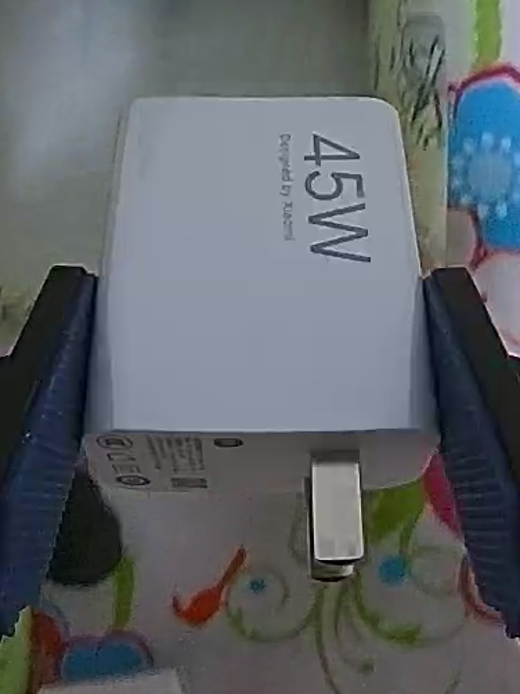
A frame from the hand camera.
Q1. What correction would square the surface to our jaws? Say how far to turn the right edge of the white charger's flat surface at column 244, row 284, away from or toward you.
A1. Turn it 1° away from me

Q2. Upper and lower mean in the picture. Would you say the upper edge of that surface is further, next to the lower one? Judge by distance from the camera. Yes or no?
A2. Yes

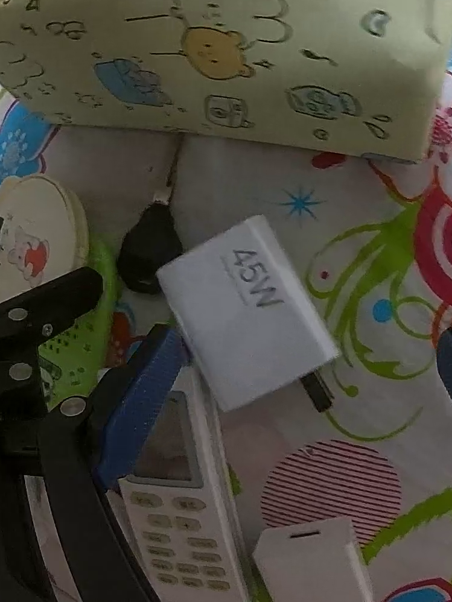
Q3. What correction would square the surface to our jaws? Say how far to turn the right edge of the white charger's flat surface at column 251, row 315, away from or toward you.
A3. Turn it 6° away from me

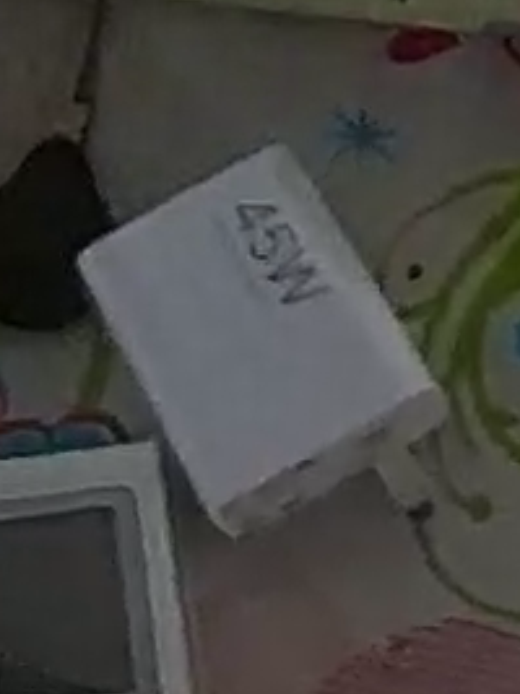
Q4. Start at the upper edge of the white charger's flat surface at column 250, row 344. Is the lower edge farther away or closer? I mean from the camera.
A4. Closer

